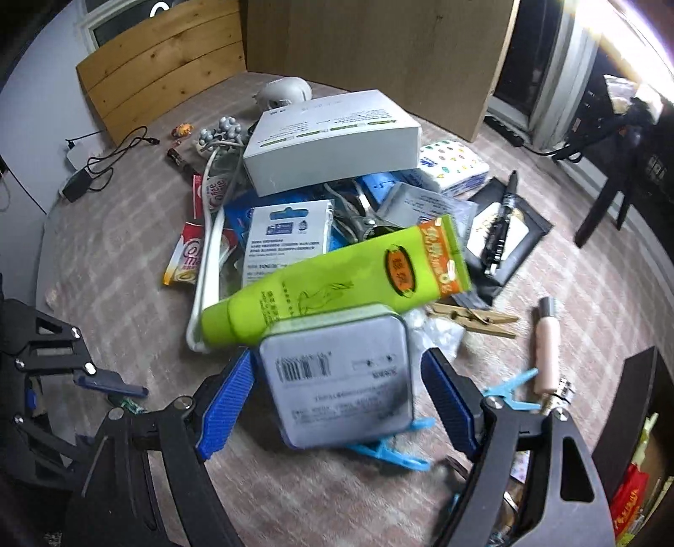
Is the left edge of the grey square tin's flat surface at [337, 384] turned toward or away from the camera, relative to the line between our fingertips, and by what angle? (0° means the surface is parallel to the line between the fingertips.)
toward the camera by 3 degrees
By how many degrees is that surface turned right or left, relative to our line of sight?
right by 4 degrees
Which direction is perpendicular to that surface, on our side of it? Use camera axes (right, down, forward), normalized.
x=0.05, y=0.06, z=-1.00
